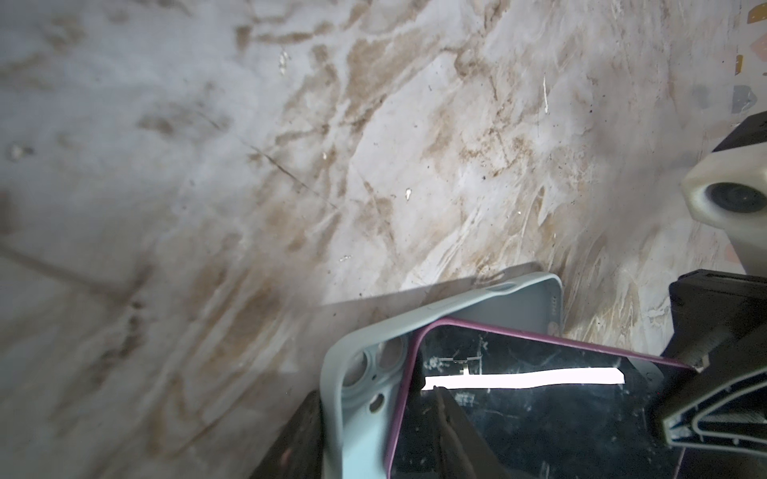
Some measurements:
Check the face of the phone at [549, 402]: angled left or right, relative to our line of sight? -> Right.
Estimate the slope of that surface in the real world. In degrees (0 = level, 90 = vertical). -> 18 degrees.
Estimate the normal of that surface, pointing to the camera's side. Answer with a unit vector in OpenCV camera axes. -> [0.23, 0.03, -0.97]
